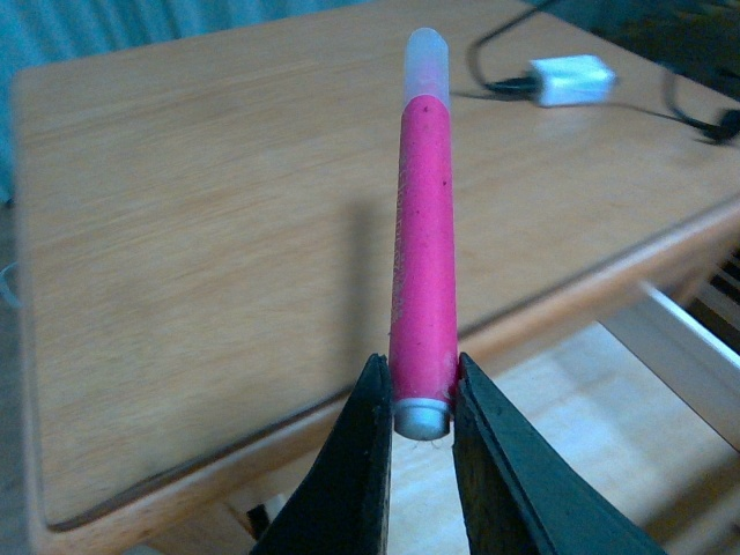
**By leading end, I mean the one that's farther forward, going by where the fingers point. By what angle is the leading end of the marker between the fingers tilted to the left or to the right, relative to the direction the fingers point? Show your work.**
Ends: upper x=423, y=28; lower x=425, y=440
Axis, lower to upper (right, down, forward): x=0.06, y=-0.84, z=0.54
Fingers: x=0.00, y=-0.49, z=0.87
Result: 3 degrees right

